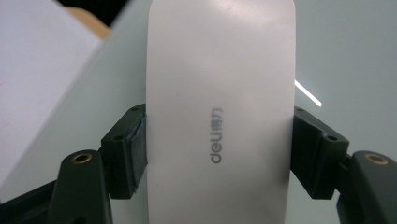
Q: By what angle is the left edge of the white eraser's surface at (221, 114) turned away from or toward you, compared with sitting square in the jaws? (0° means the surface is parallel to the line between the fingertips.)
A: 2 degrees away from me.
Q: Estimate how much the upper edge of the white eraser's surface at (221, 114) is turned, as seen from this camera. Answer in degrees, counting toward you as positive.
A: 4
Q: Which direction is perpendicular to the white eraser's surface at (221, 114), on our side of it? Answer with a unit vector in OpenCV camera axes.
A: [-0.03, 0.05, -1.00]
